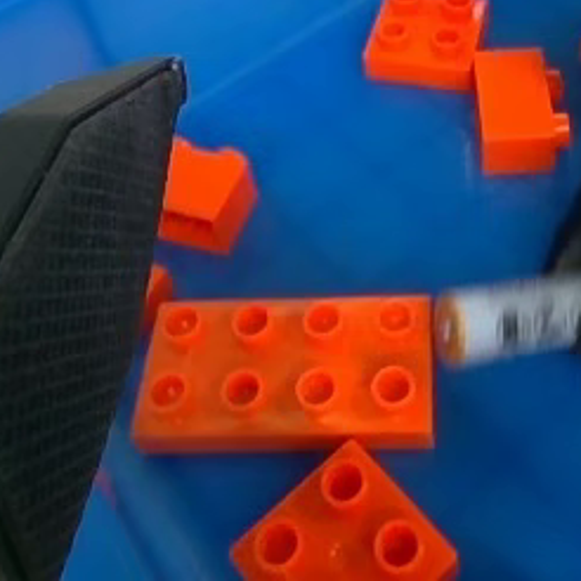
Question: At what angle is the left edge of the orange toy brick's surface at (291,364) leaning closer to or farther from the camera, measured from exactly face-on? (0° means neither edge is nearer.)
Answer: Farther by 12°.

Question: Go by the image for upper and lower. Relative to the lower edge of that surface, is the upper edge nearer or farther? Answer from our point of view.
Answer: Farther.

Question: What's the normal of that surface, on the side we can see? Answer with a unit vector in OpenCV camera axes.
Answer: x=-0.19, y=-0.47, z=-0.86

